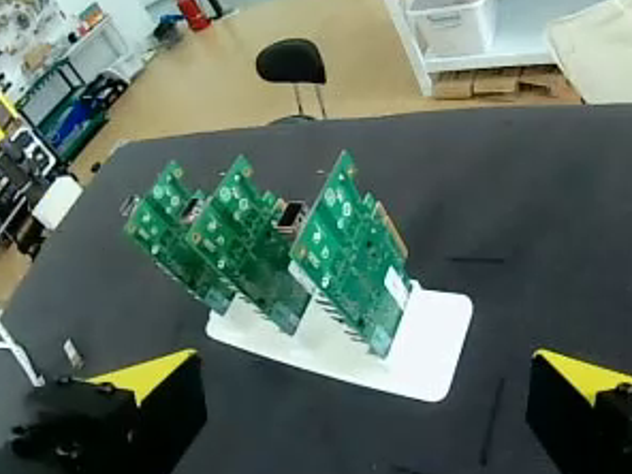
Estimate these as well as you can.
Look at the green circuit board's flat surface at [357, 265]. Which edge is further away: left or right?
the right edge
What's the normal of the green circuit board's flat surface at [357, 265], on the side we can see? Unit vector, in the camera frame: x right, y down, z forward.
x=0.78, y=0.10, z=-0.61
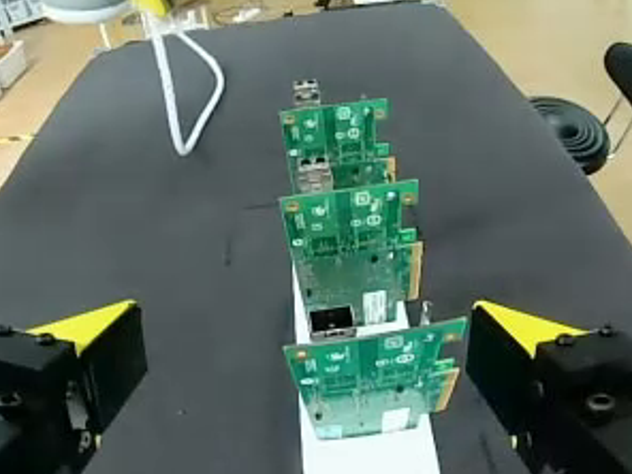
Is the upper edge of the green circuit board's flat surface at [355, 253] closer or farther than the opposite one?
closer
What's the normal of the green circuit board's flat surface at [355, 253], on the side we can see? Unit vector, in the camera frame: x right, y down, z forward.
x=0.07, y=0.72, z=-0.69
